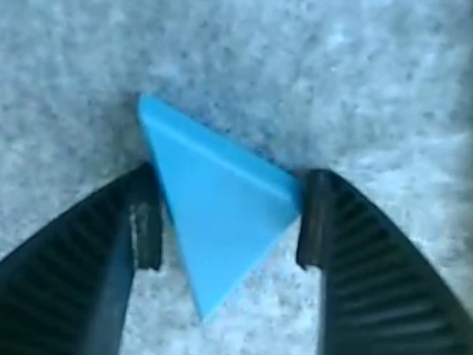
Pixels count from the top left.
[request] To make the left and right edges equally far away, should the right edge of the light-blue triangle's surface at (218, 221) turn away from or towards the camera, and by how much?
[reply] 0 degrees
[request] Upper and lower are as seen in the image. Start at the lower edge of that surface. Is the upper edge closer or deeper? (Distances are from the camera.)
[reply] closer
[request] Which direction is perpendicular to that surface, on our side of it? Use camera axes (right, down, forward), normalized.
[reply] x=0.02, y=0.52, z=-0.85
